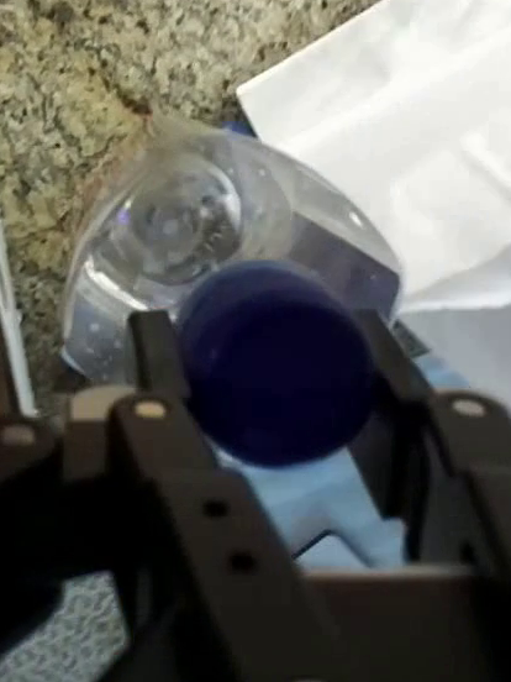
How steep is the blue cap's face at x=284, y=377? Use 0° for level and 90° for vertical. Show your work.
Normal (right, down, forward): [0.24, 0.16, -0.96]
Up: [0.31, 0.38, -0.87]
Result: 15°
